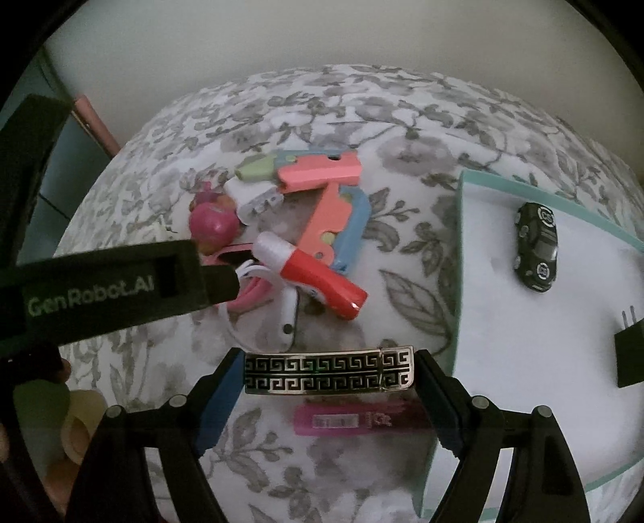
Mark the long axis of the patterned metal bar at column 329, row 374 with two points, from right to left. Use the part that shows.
column 414, row 366 and column 244, row 375
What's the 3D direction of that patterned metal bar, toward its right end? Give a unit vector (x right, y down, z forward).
x=1.00, y=-0.07, z=-0.04
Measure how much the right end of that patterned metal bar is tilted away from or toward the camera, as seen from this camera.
Toward the camera by 3 deg.
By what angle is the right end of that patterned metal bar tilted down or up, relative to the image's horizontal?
Up by 3 deg.
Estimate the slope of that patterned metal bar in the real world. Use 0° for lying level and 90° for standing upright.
8 deg.
